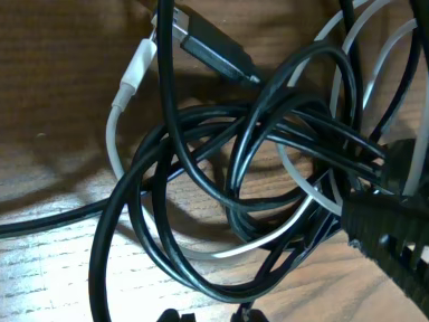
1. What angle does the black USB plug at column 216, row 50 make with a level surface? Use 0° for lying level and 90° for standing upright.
1 deg.
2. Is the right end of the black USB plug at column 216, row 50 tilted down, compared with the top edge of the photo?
Yes.
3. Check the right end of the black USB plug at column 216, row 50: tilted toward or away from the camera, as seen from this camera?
Away.
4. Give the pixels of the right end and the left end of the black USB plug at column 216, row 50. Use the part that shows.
column 260, row 82 and column 169, row 16
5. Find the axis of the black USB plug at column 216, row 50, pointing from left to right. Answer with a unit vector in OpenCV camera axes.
(0.79, 0.42, 0.45)
